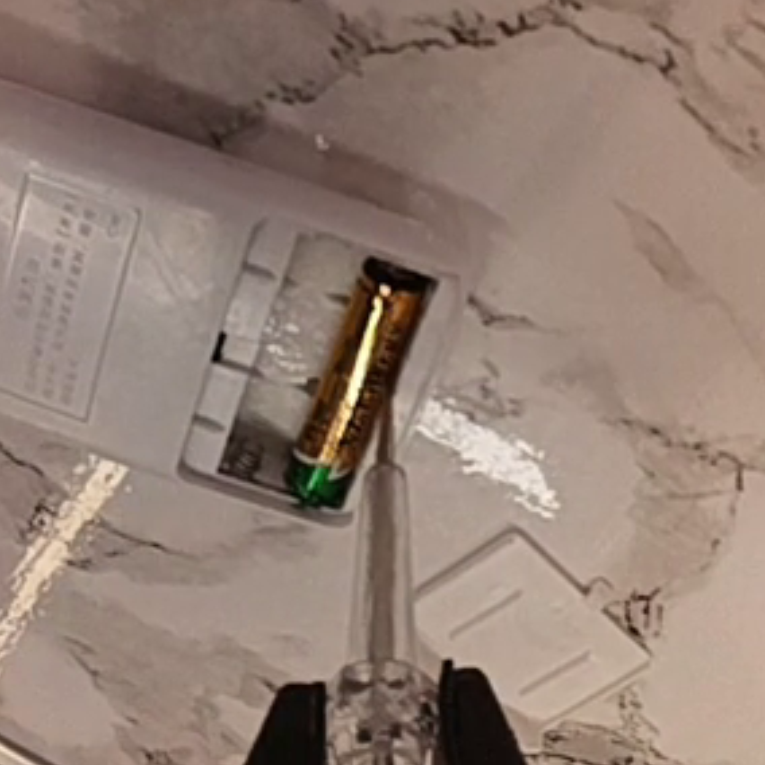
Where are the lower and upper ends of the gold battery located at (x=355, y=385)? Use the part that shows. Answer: (x=307, y=504) and (x=403, y=267)
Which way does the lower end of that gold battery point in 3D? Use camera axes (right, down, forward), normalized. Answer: x=-0.34, y=0.82, z=0.46
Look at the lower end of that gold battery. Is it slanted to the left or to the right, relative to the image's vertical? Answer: to the left
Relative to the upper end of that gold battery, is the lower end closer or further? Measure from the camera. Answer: further
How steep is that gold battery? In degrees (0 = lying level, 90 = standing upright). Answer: 1°
